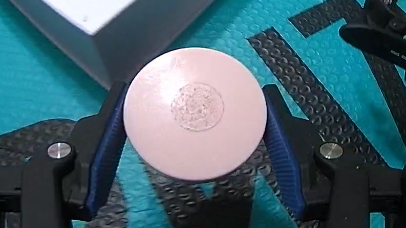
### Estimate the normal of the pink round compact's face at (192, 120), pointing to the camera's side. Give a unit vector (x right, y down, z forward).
(0.03, -0.33, -0.94)

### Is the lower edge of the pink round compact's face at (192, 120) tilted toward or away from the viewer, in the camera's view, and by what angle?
Toward by 18°

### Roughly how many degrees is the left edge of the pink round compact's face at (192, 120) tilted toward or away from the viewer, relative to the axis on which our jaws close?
Away by 1°

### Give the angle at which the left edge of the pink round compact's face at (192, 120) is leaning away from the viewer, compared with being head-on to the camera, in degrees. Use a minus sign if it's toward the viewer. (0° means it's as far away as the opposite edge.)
0

